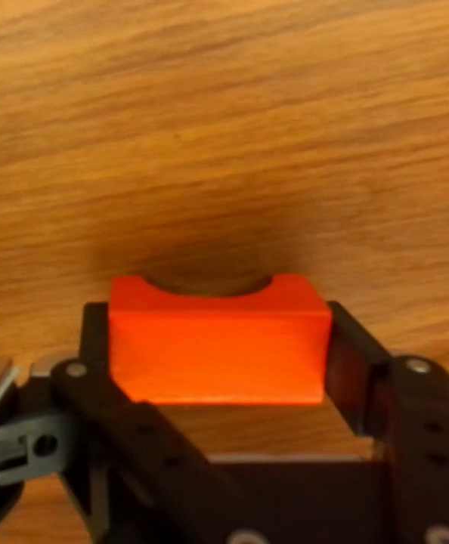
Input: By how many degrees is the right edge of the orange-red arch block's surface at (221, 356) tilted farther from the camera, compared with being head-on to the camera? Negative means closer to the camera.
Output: 9
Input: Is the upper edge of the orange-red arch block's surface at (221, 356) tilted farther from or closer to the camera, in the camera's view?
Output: Closer
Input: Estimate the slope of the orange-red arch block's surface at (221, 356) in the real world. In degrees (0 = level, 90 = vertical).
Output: 3 degrees
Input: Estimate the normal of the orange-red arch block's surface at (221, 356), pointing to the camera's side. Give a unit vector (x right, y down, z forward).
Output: [0.15, 0.30, -0.94]
